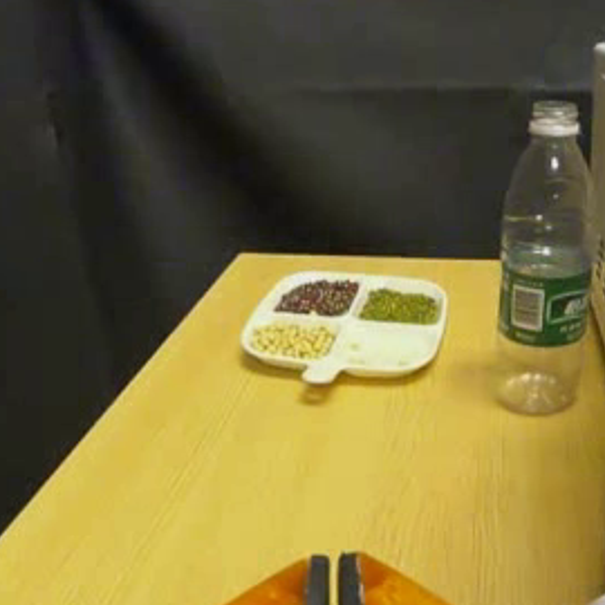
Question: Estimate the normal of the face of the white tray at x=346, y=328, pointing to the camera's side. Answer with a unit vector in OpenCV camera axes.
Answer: (-0.05, -0.86, -0.51)

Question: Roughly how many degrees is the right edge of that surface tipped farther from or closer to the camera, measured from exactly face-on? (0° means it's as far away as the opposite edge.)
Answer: closer by 2°

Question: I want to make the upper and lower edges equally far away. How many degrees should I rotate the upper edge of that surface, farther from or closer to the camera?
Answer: turn it closer to the camera by 57°

